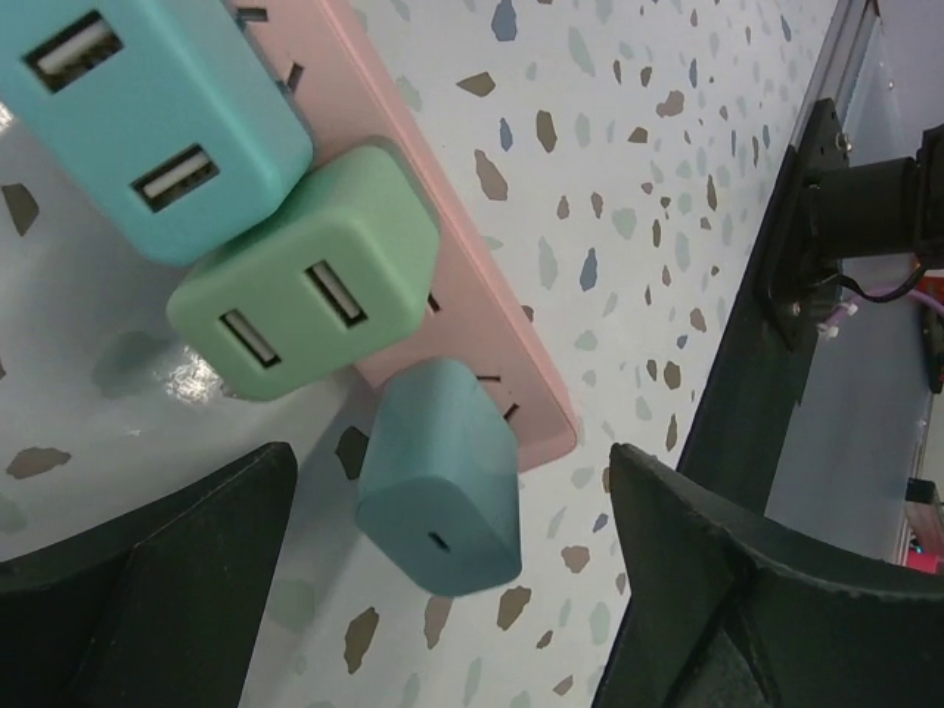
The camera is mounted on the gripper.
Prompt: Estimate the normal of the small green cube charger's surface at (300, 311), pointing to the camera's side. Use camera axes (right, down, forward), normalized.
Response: x=0.08, y=0.49, z=-0.87

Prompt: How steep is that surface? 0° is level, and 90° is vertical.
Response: 45 degrees.

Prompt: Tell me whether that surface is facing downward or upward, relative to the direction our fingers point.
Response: Up.

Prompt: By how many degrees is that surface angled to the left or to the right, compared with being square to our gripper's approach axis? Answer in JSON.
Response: {"direction": "right", "degrees": 5}

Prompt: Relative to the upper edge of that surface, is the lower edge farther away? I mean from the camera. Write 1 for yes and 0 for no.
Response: 1

